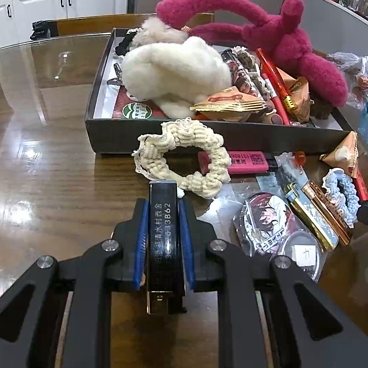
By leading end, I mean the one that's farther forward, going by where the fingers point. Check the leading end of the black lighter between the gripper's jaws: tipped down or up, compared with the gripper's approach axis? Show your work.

Ends: upper x=163, y=181; lower x=166, y=314
Axis, lower to upper (right, down, forward): x=-0.06, y=-0.92, z=0.39
Fingers: x=-0.10, y=-0.42, z=0.90
Result: up

